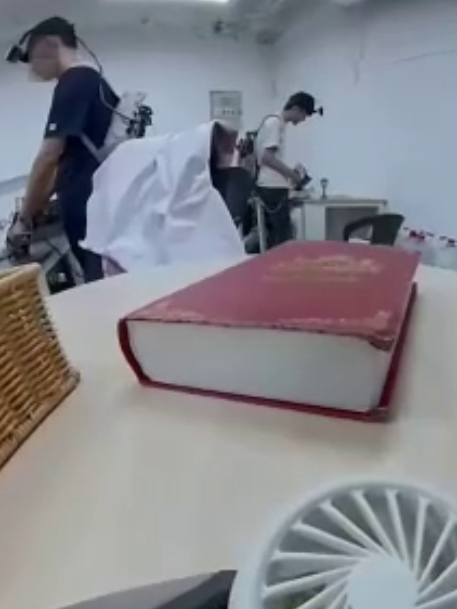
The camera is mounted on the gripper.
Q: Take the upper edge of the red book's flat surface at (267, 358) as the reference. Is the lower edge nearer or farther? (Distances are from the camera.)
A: Farther
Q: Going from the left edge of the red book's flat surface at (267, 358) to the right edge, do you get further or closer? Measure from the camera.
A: Closer
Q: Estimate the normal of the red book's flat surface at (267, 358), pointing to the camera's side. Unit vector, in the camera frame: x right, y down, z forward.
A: (-0.52, 0.31, -0.80)
